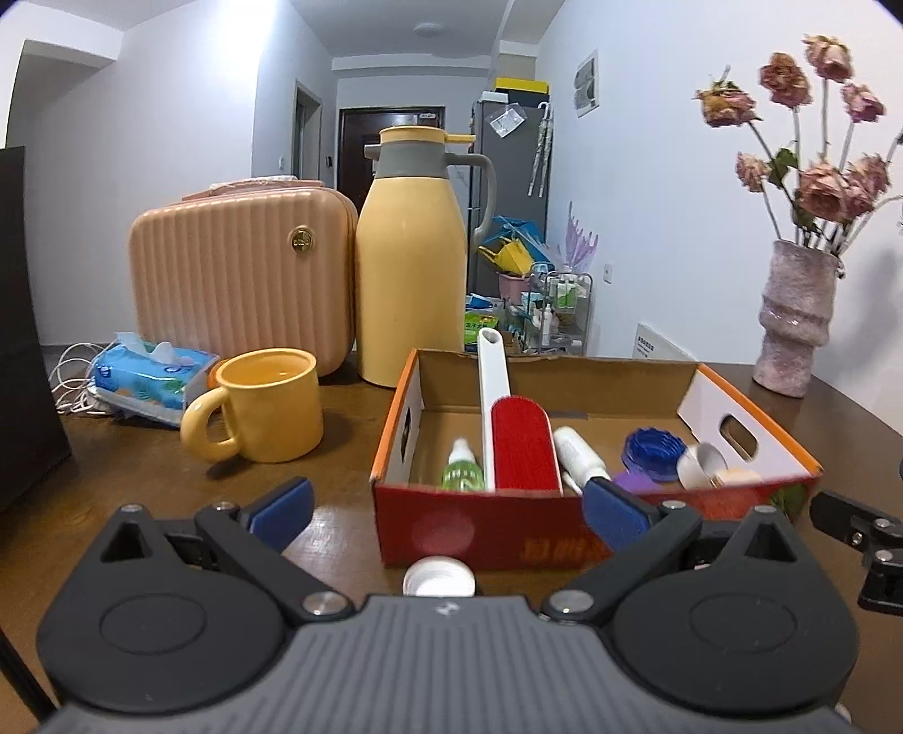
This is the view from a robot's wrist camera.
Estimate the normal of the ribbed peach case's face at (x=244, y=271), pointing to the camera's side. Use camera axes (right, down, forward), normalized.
[0.08, 0.36, -0.93]
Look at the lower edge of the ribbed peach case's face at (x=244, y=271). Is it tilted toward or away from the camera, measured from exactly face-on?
away
